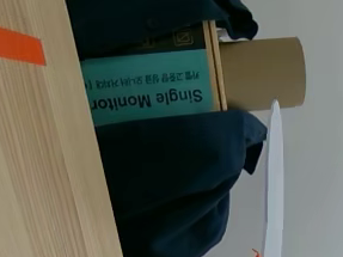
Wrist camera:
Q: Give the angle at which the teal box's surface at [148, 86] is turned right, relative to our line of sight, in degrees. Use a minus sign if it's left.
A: -7
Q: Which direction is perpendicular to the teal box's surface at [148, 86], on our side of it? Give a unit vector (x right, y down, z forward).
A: (-0.08, 0.01, -1.00)
